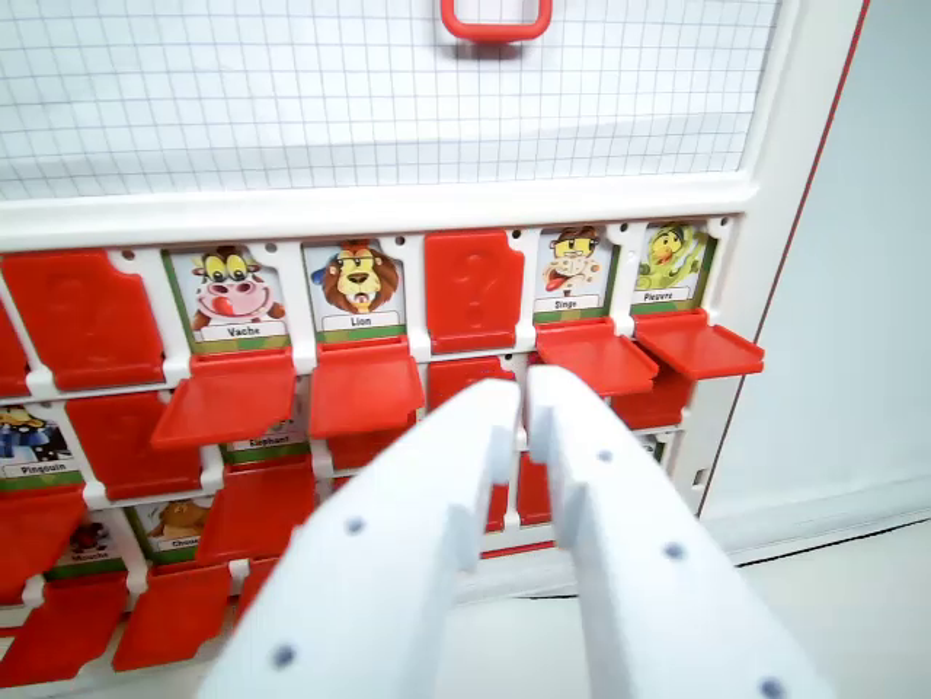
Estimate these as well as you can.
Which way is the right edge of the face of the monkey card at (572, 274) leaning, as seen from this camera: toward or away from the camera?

Away

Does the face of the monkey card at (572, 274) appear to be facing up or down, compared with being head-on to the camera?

Down

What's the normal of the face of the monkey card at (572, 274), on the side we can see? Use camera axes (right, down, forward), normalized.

x=0.19, y=0.52, z=-0.83

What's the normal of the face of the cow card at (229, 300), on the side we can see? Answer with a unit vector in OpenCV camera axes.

x=0.21, y=0.51, z=-0.84

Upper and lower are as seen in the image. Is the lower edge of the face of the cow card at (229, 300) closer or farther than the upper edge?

Farther

